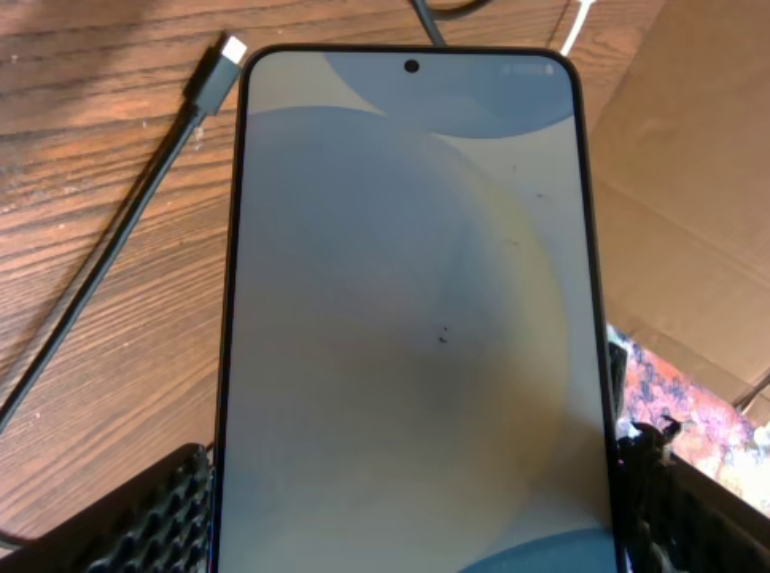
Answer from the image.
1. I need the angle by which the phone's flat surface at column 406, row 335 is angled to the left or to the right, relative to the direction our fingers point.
to the right by 2°
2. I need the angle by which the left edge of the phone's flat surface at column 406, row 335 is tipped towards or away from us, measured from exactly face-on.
towards us by 3°
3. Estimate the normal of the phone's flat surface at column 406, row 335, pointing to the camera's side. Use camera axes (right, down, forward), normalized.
[0.00, -0.15, -0.99]
